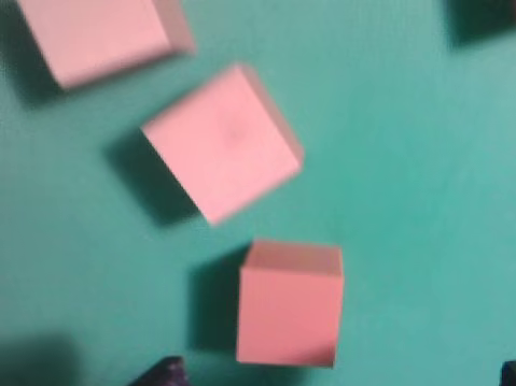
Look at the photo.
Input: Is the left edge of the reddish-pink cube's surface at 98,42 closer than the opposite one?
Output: No
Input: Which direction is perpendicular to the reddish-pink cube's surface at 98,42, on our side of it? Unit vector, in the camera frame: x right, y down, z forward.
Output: [-0.12, 0.31, -0.94]
